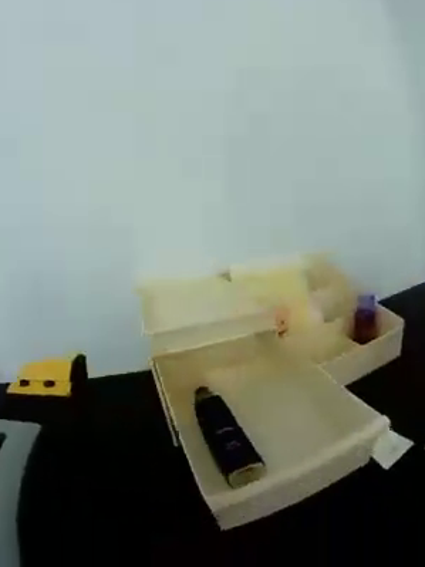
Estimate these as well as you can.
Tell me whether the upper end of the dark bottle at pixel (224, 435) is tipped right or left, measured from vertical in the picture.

left

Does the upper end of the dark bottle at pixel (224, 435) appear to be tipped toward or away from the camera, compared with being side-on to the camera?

away

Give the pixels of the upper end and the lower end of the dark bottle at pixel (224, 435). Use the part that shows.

(199, 387) and (251, 481)

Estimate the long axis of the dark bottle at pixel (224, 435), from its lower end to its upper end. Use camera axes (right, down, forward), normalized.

[-0.29, -0.29, 0.91]

